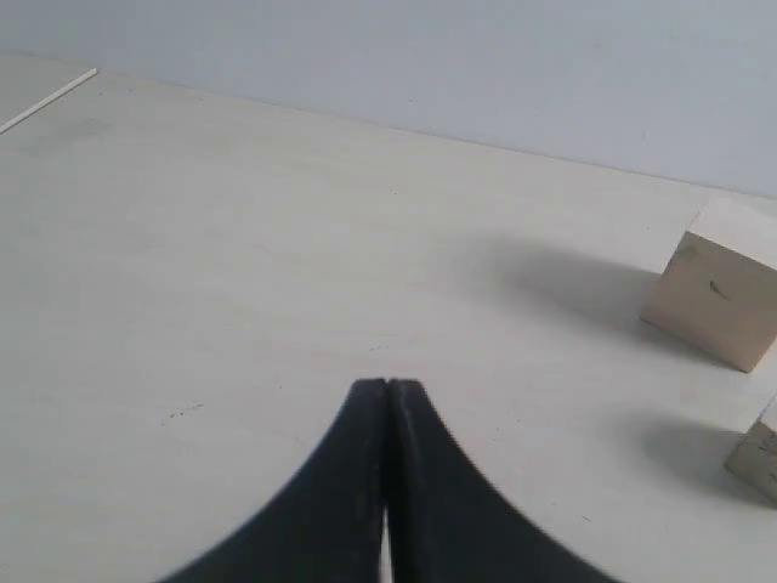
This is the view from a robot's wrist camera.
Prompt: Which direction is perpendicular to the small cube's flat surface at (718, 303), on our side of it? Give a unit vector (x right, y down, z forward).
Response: x=-0.61, y=0.43, z=-0.67

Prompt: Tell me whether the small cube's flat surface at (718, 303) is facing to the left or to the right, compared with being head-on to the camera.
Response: left

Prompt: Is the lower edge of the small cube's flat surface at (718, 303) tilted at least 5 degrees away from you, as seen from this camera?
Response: yep

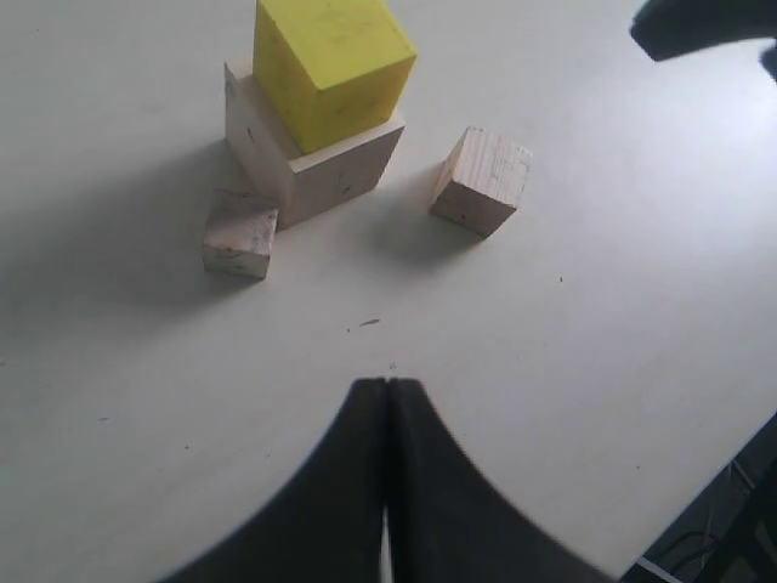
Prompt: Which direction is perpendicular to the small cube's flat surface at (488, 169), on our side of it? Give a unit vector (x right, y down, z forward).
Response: x=0.25, y=-0.31, z=-0.92

